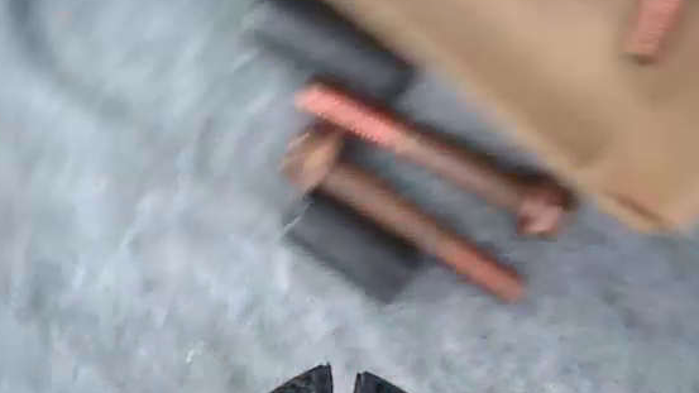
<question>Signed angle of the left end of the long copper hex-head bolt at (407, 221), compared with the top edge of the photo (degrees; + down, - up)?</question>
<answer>-33</answer>
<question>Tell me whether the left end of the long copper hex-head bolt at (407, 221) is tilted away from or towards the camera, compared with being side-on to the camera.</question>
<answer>Towards.</answer>
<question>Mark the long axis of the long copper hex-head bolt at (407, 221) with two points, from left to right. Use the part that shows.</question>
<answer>(289, 146) and (522, 295)</answer>
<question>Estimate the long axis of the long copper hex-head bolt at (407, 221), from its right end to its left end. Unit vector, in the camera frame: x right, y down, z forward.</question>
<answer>[-0.84, -0.52, -0.16]</answer>
